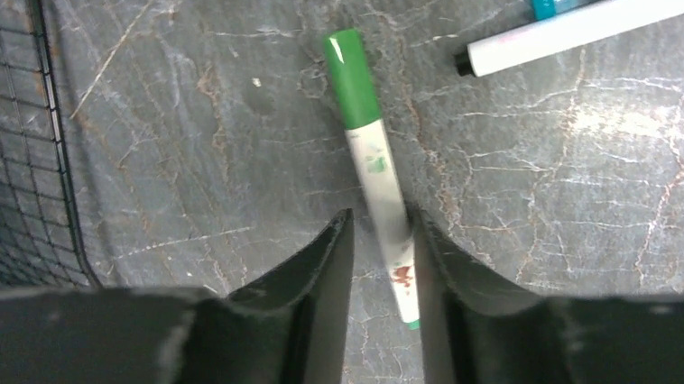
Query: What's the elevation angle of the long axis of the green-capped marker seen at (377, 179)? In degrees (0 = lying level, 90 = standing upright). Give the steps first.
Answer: Ends: upper (339, 31); lower (416, 328)
Axis, lower to upper (right, down, forward): x=-0.27, y=-0.84, z=-0.47
Up: x=-0.33, y=0.50, z=-0.80
Result: 3°
